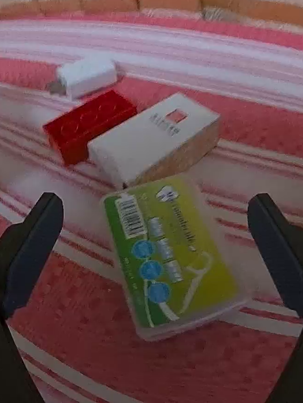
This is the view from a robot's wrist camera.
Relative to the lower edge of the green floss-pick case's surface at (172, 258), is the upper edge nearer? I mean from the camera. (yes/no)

No.

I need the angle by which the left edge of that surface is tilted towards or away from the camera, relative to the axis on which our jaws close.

5° away.

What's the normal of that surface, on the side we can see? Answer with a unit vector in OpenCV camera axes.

x=-0.08, y=-0.52, z=-0.85

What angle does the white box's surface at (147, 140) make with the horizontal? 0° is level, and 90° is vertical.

1°.

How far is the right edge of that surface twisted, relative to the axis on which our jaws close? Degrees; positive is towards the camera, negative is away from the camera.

5

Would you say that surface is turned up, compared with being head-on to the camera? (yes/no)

Yes.

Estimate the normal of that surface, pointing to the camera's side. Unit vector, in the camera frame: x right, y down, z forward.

x=-0.08, y=-0.52, z=-0.85

